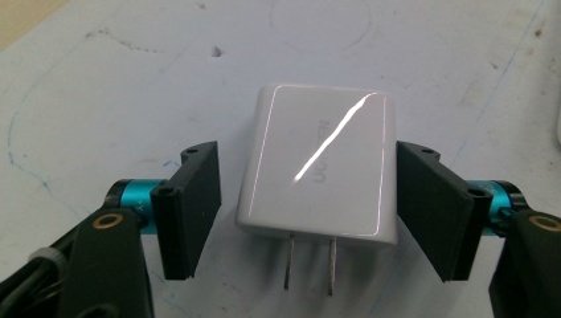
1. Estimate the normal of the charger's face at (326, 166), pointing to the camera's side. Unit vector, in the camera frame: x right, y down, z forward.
[-0.06, -0.35, -0.93]
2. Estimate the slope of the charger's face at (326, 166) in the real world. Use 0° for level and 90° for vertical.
2 deg
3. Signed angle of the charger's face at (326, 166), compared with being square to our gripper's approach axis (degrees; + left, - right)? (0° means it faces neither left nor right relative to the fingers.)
4
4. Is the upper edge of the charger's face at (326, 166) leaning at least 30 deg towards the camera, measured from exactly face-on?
No
